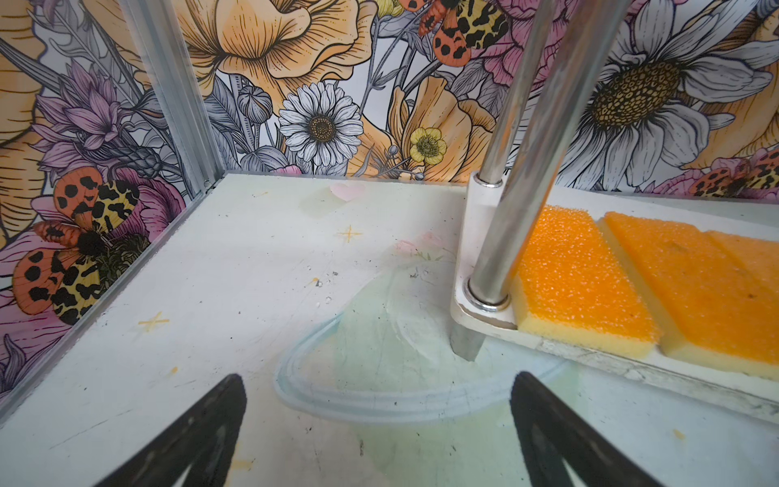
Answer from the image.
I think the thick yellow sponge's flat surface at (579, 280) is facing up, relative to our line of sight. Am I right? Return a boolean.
true
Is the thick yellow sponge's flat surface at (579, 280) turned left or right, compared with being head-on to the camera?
right
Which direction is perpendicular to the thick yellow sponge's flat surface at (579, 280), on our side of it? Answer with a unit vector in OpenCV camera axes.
[0.09, -0.74, -0.67]
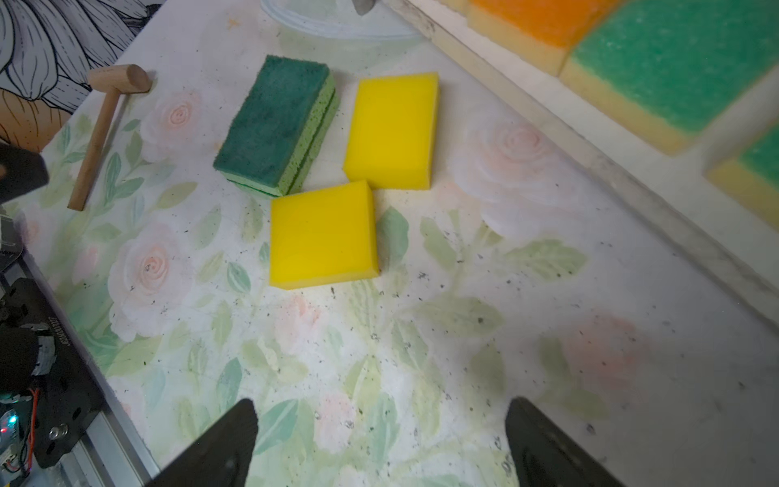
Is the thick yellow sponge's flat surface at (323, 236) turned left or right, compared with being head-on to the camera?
left
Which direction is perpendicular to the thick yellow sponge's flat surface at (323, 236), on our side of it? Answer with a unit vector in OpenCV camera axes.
[-0.20, -0.30, -0.93]
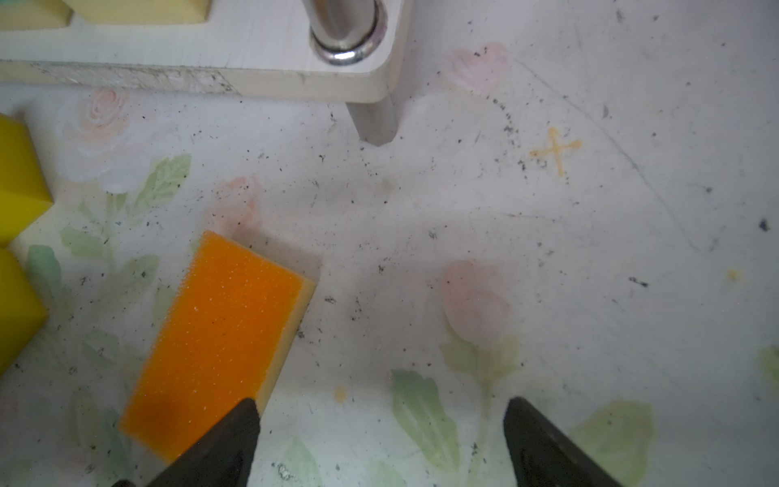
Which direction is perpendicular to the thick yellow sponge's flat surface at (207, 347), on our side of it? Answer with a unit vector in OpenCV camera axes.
[-0.13, -0.15, -0.98]
